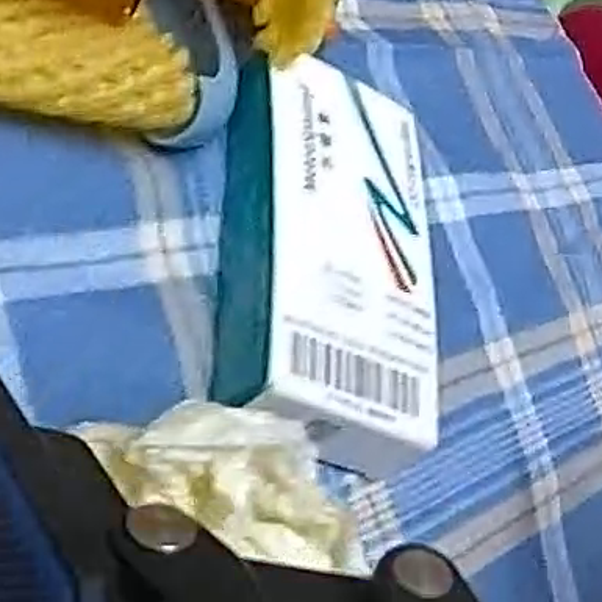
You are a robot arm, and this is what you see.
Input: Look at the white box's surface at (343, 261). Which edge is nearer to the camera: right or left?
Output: The left edge.
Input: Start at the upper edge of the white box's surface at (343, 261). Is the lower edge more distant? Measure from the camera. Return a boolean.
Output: False
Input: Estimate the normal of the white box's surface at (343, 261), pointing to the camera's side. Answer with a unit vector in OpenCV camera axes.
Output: x=0.62, y=-0.41, z=-0.67
